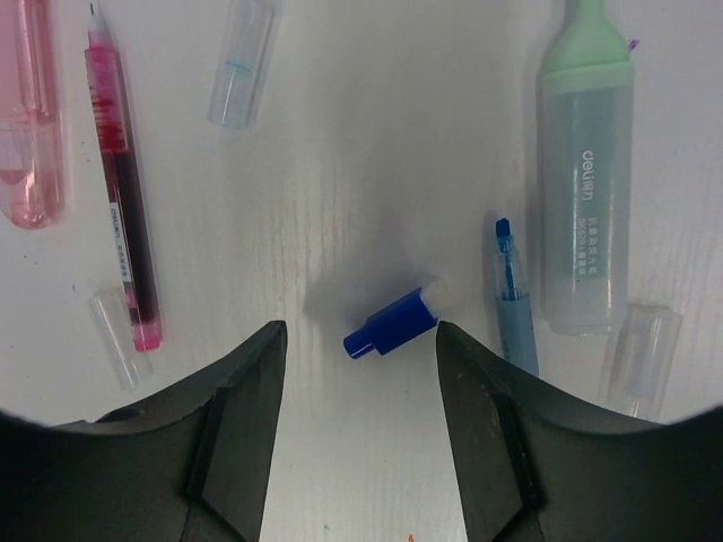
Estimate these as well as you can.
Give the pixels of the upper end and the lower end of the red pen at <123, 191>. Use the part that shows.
<93, 6> and <150, 350>
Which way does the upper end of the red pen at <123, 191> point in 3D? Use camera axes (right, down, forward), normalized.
x=-0.05, y=-0.98, z=-0.21
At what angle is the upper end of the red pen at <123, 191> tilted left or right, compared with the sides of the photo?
9 degrees left
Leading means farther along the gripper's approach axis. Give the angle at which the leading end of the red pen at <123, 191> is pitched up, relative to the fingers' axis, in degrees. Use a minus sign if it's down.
53
